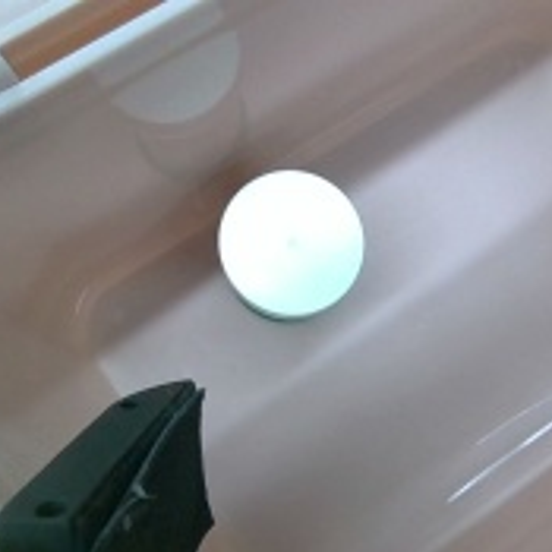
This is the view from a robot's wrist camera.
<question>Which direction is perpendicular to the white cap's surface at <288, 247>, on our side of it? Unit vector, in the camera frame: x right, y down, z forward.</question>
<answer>x=0.01, y=-0.15, z=-0.99</answer>
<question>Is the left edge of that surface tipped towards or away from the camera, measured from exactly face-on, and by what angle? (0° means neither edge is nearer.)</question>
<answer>2° towards</answer>
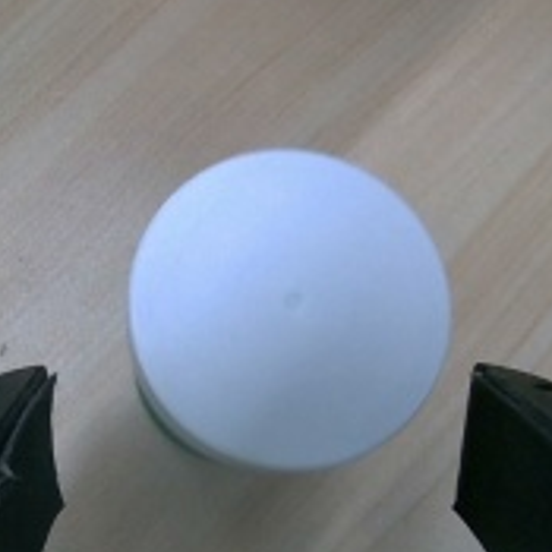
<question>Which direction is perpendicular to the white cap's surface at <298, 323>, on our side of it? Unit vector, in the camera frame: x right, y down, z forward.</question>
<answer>x=0.19, y=-0.26, z=-0.95</answer>
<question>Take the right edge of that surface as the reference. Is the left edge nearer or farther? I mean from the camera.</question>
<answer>Nearer</answer>
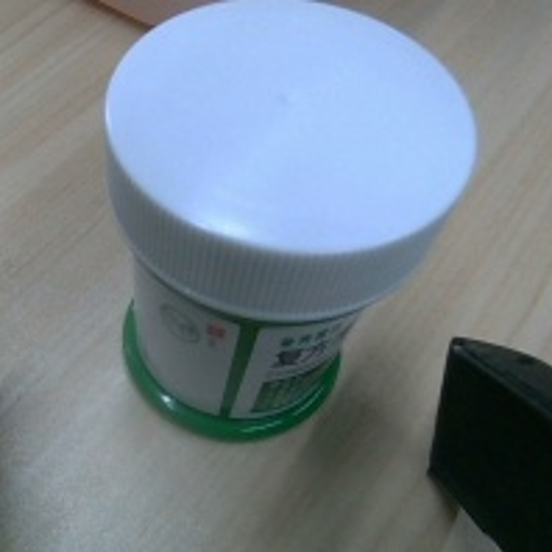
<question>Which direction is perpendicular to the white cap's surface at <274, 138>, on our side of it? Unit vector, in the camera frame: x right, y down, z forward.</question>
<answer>x=0.18, y=-0.56, z=-0.81</answer>
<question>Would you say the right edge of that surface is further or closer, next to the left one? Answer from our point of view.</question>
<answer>Further</answer>
